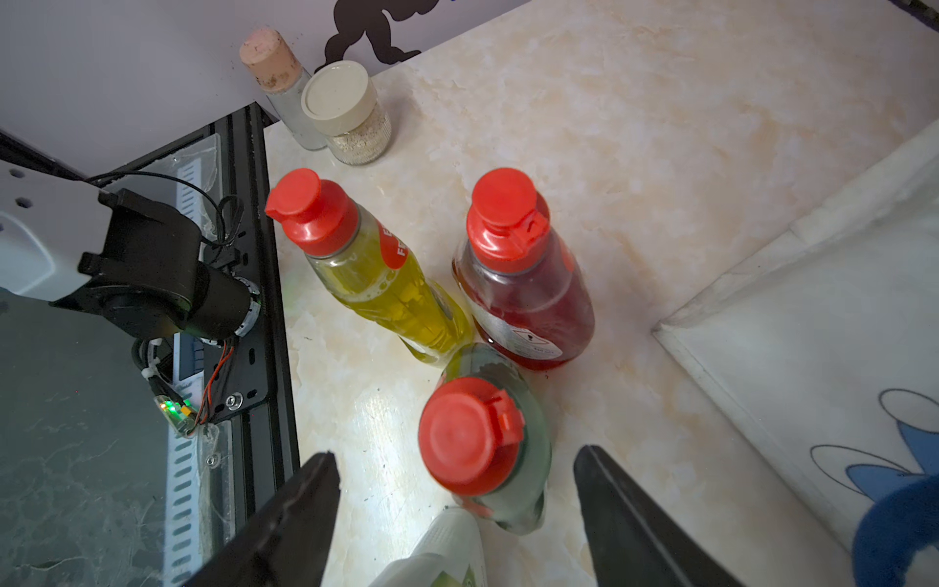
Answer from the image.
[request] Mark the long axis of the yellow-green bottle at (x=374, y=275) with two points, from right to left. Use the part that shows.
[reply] (x=459, y=354) and (x=276, y=184)
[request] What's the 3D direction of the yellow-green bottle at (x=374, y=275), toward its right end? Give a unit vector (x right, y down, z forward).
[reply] (0.41, 0.50, 0.77)
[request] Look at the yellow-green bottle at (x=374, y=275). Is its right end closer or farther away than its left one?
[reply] Farther away.
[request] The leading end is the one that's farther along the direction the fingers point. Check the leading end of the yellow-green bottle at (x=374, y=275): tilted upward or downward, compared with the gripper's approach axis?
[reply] Down.
